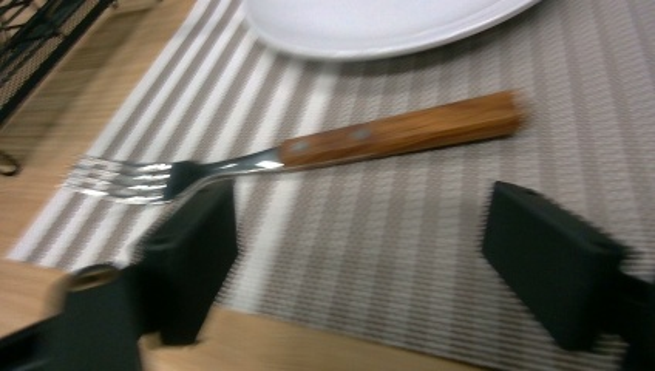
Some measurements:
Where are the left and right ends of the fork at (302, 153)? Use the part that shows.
(67, 200) and (520, 110)
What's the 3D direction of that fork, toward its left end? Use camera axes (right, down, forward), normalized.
(-0.94, 0.15, 0.32)
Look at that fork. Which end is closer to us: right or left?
Right
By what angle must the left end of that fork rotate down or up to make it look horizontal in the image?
Turn it up by 11 degrees
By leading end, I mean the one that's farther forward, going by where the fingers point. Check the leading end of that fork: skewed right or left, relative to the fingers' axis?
Left
